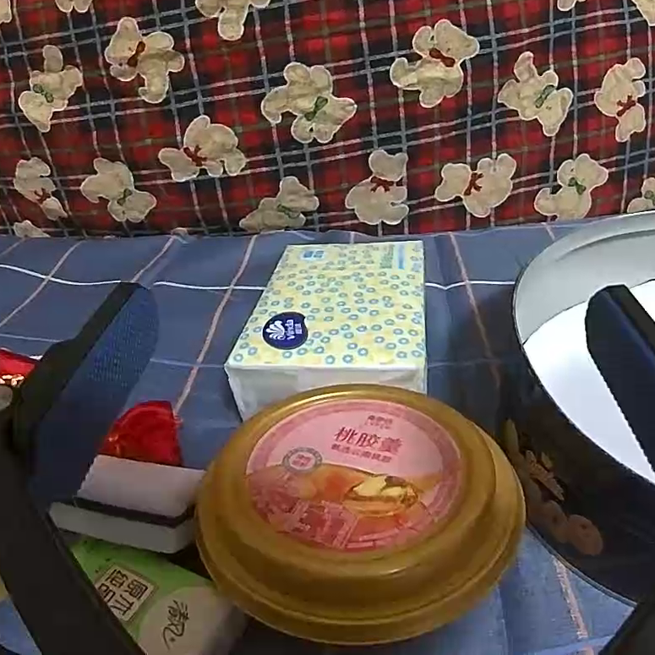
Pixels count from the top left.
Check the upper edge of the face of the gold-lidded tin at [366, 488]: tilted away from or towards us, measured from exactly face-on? Away
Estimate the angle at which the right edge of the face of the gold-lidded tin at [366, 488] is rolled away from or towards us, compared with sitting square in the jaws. Towards by 4 degrees
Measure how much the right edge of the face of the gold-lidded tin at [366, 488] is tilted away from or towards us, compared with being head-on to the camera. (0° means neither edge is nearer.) Towards by 5 degrees
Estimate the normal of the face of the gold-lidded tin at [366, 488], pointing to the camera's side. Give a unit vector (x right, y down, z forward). [-0.09, -0.82, -0.56]
